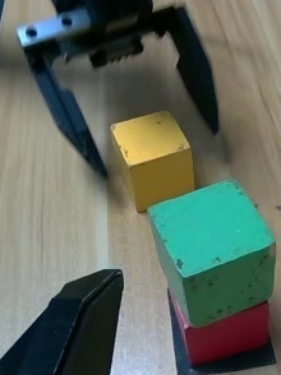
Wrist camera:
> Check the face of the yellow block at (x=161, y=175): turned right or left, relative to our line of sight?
right
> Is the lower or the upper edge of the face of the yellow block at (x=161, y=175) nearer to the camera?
the upper edge
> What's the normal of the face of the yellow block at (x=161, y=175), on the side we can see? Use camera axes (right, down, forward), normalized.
[0.25, 0.59, -0.77]
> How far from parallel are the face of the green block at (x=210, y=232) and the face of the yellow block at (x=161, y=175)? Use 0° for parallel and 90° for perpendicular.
88 deg
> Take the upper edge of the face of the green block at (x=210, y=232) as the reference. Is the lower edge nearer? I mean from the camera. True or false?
true
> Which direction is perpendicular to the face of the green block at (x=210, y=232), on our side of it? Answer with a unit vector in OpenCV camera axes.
[-0.17, -0.73, -0.66]
